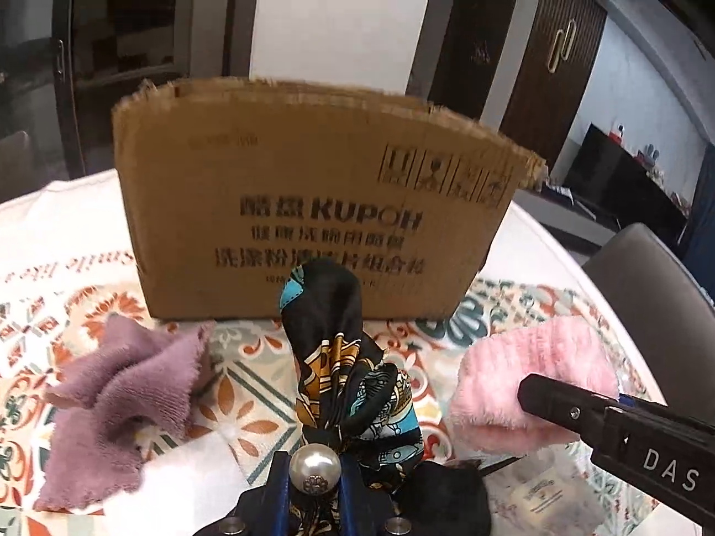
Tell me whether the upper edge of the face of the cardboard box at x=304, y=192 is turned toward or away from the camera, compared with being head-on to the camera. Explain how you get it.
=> Normal (right, down, forward): (0.19, 0.61, -0.77)
Result: toward
